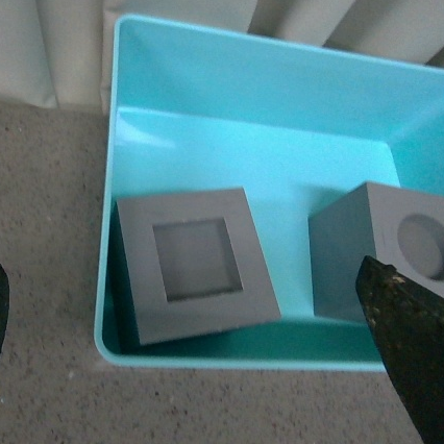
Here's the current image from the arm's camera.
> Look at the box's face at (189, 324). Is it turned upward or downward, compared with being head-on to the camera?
up
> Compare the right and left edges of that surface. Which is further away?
right
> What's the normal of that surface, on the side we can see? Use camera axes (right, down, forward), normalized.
[0.37, -0.40, -0.84]
